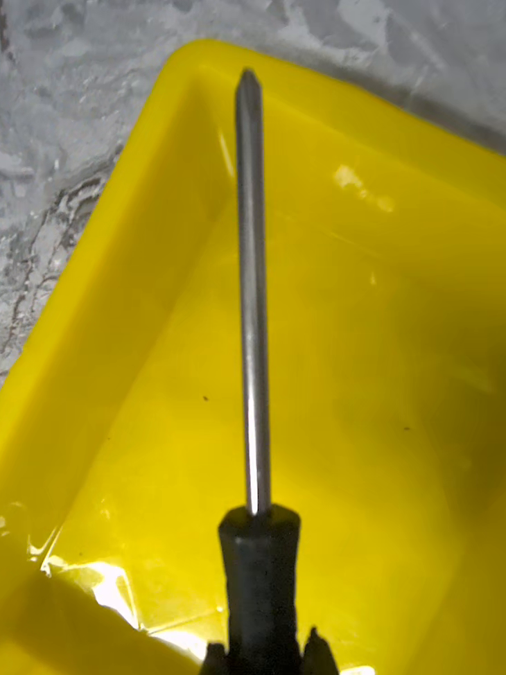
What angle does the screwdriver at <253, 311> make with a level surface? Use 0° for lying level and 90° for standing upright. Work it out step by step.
Ends: lower <259, 516>; upper <245, 69>
Axis, upper to lower (right, down, forward): [0.03, 1.00, -0.08]
Up: [-0.13, -0.24, -0.96]
Result: 9 deg
